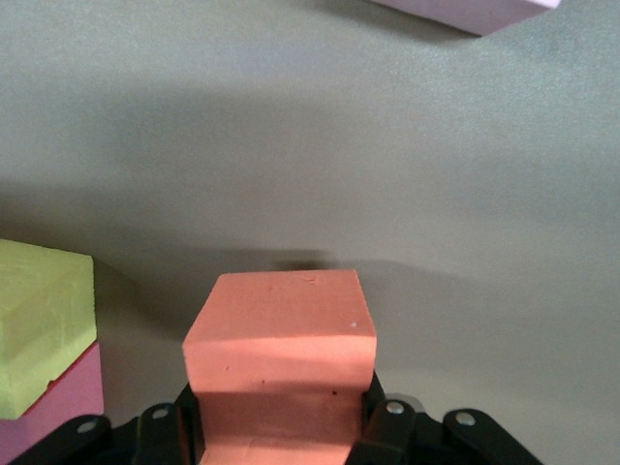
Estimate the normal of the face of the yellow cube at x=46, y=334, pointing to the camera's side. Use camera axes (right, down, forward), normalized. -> (0.98, 0.18, 0.01)
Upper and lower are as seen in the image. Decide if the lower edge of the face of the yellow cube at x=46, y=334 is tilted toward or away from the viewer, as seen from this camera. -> Away
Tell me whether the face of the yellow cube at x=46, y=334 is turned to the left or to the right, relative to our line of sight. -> Right
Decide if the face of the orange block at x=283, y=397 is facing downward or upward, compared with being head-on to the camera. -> Down
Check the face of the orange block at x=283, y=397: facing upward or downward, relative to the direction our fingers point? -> Down
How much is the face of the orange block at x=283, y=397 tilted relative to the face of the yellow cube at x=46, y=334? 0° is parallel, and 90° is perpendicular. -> 86 degrees
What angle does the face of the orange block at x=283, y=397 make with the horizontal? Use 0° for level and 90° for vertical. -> 8 degrees
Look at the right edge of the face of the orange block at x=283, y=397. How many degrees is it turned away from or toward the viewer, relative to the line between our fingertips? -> Away by 1 degree
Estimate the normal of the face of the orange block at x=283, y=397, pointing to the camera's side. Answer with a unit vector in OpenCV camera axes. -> (0.03, 0.27, -0.96)
